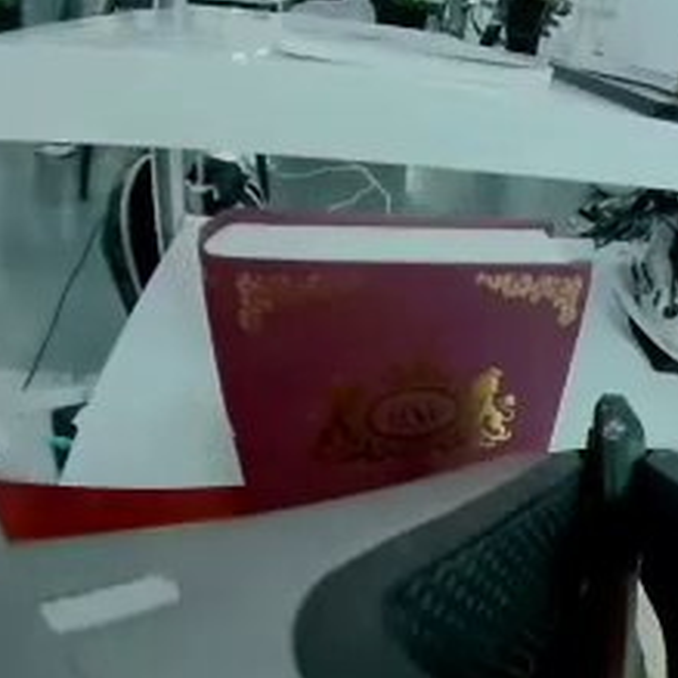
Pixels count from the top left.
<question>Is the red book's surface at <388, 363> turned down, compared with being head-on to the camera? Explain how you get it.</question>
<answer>Normal (right, down, forward): [-0.01, 0.58, -0.81]
Result: yes</answer>
